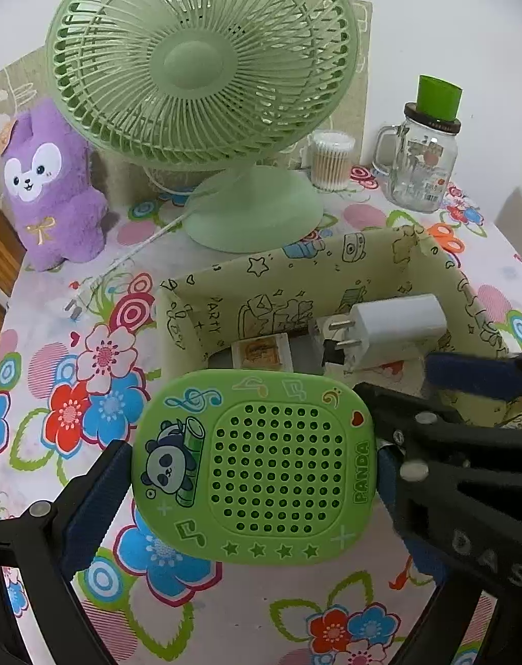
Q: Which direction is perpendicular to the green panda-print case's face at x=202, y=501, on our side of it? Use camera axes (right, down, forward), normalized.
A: (0.02, -0.40, -0.92)
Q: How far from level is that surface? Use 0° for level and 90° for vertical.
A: 10 degrees
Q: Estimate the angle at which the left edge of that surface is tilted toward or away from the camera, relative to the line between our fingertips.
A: away from the camera by 1 degree
